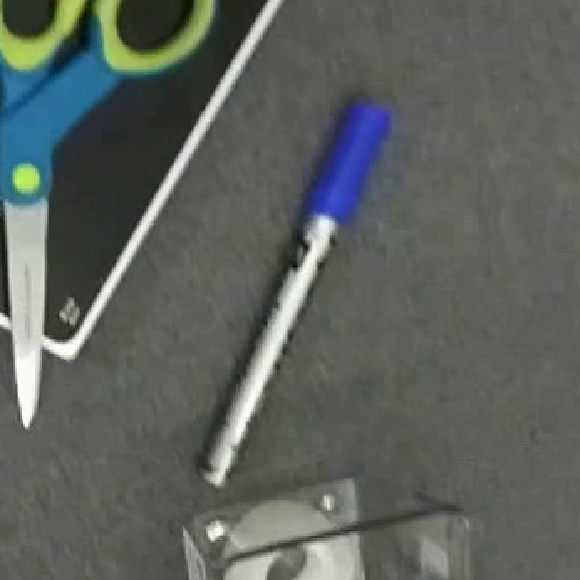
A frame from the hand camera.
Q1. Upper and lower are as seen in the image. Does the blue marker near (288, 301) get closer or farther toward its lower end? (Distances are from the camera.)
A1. farther

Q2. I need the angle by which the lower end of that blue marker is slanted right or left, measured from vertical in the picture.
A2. 23 deg left

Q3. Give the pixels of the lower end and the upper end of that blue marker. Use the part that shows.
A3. (210, 484) and (373, 104)

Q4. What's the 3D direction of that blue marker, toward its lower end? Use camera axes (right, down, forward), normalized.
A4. [-0.37, 0.92, 0.14]

